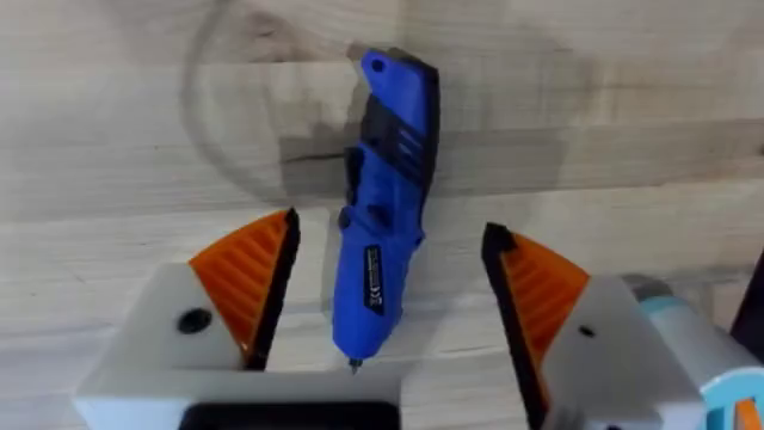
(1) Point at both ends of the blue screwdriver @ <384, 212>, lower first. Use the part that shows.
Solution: <351, 371> and <416, 53>
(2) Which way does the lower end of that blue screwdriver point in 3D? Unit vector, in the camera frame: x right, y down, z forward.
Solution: x=-0.19, y=0.92, z=0.35
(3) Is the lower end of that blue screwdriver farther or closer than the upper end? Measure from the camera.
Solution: farther
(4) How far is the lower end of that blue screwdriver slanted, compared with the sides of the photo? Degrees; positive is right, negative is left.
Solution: -12
